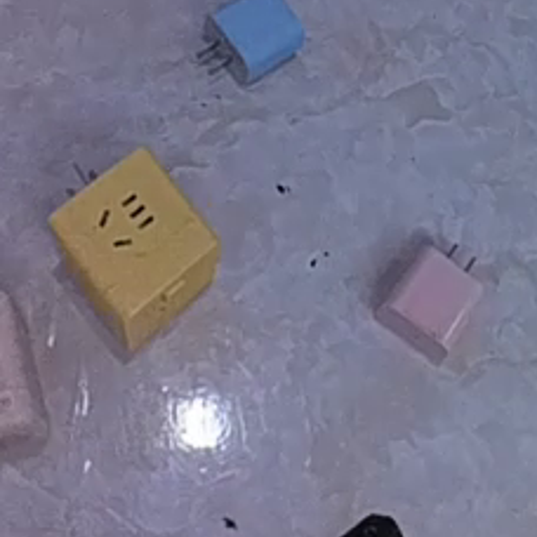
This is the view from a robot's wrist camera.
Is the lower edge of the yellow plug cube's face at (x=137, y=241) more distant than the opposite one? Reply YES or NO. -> NO
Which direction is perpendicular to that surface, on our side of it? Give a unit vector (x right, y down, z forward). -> x=0.11, y=-0.32, z=-0.94
